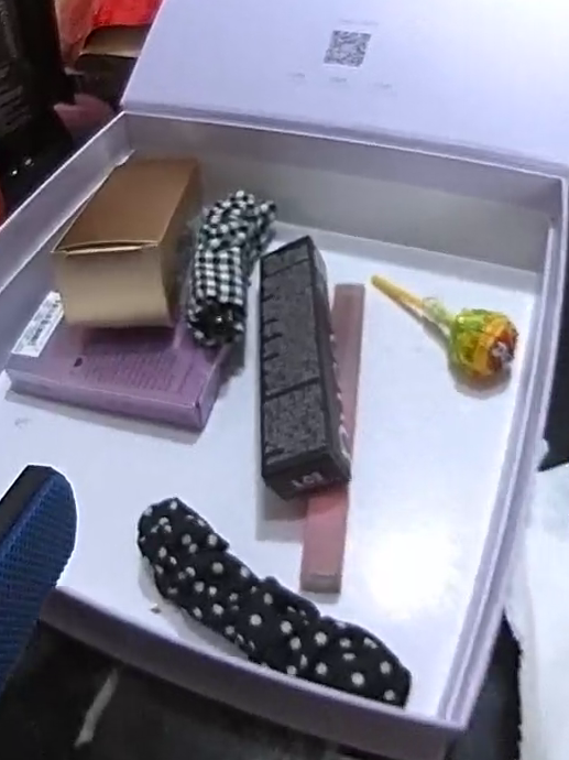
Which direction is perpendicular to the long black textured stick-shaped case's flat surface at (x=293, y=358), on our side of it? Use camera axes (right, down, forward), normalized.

(-0.46, -0.60, -0.66)

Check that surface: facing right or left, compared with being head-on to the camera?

left

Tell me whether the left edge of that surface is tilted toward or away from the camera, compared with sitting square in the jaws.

away

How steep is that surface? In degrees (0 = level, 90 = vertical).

22°

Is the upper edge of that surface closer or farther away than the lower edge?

farther away

